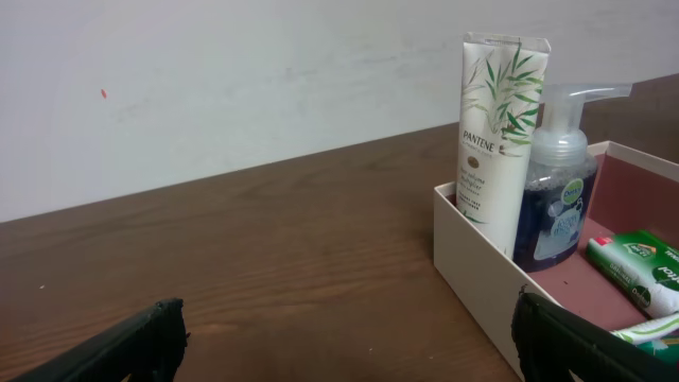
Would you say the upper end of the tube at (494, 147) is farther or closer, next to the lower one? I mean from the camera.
closer

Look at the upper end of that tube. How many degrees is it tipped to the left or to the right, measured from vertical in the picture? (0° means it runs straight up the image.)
to the right by 5°

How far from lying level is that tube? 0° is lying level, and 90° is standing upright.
83°

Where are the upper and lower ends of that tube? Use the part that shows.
(503, 30) and (485, 254)

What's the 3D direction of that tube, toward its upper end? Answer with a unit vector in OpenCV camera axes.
x=-0.10, y=-0.91, z=-0.40

